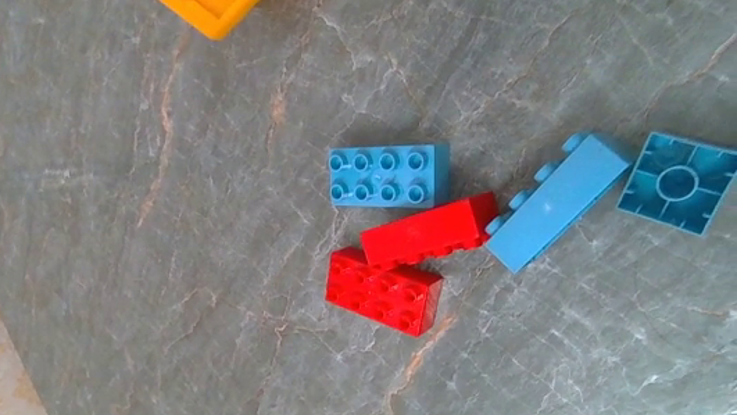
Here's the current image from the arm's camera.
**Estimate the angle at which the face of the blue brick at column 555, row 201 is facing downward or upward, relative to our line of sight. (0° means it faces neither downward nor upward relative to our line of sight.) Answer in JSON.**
{"direction": "down", "degrees": 7}

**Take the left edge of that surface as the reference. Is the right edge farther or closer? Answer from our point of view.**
Closer

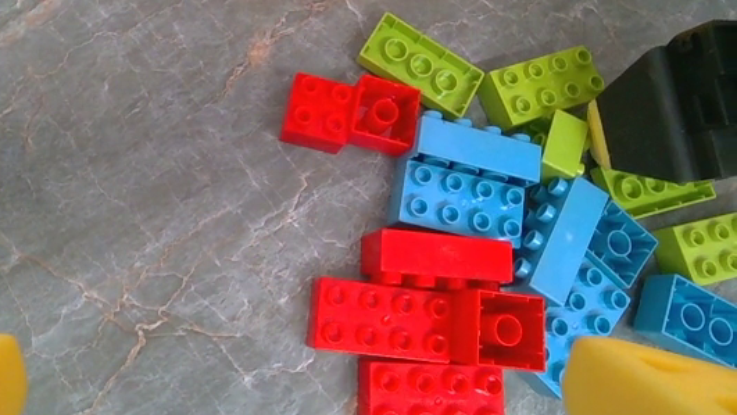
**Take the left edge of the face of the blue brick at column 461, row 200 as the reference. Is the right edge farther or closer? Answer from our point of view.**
Farther

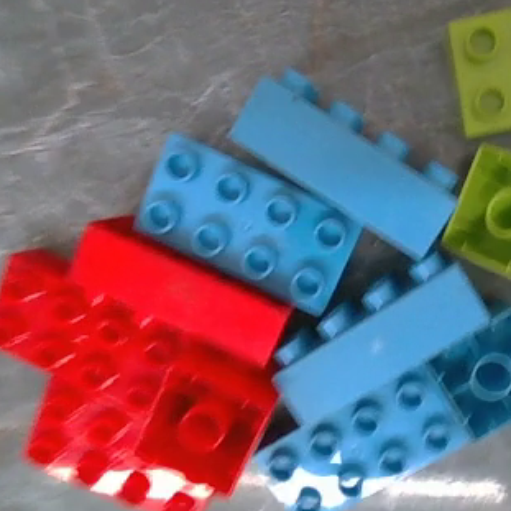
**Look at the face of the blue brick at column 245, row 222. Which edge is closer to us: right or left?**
Right

